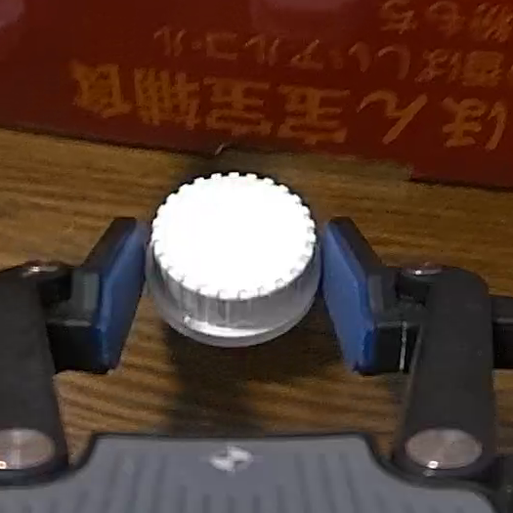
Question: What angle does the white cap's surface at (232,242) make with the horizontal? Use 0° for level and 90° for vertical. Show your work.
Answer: Normal (right, down, forward): x=0.02, y=-0.67, z=-0.74
Up: x=-0.01, y=-0.67, z=-0.74
Result: 2 degrees

